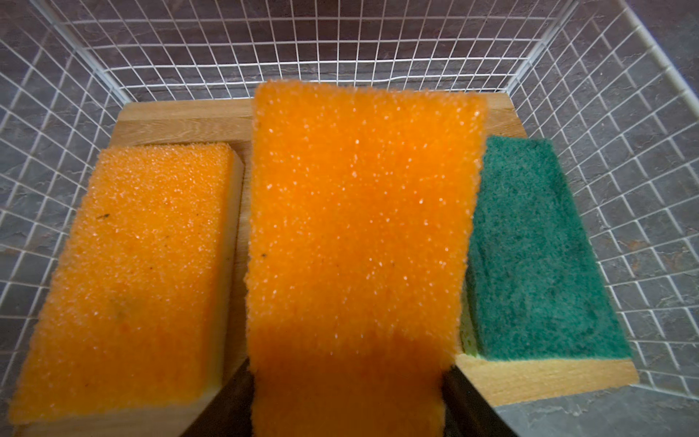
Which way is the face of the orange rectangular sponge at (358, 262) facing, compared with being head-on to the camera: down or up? Down.
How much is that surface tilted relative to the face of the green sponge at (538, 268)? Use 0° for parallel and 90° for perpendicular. 29°.
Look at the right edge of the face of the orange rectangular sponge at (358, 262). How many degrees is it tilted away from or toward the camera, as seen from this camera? Away from the camera by 4°.
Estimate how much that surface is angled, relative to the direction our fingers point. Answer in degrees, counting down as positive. -22
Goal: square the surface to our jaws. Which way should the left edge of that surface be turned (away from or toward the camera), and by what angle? Turn it away from the camera by 1°.
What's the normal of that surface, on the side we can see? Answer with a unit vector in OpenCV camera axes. x=0.03, y=0.09, z=-1.00
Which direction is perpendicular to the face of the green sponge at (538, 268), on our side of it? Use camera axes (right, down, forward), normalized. x=0.05, y=-0.41, z=-0.91
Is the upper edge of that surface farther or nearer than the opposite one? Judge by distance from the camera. Farther.
